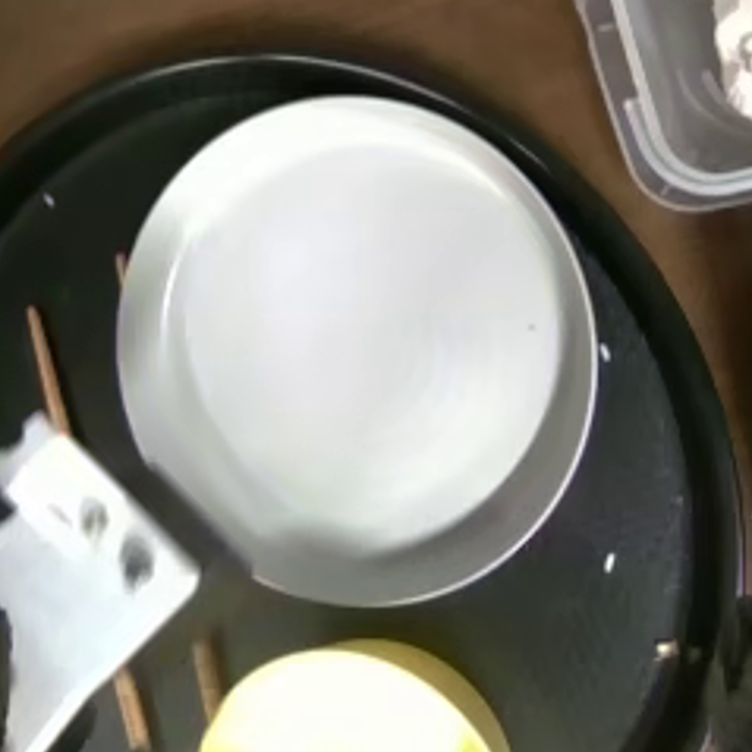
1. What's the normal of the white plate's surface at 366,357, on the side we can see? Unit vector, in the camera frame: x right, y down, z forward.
x=-0.32, y=0.14, z=-0.94
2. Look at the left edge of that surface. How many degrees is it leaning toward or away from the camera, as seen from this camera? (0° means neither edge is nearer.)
Away by 19°
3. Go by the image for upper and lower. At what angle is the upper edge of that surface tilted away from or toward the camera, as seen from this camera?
Toward by 8°
